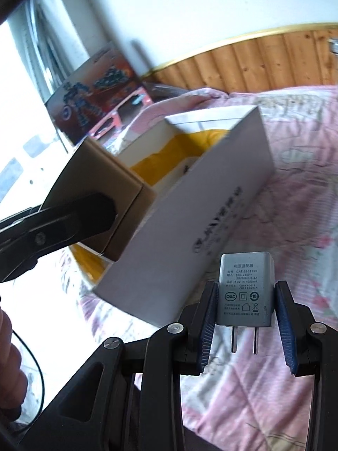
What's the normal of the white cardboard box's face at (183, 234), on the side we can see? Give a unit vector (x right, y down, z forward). (0.61, 0.25, -0.75)
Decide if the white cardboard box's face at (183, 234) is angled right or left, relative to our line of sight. Right.
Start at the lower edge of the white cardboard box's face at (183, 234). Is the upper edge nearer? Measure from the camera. Yes.
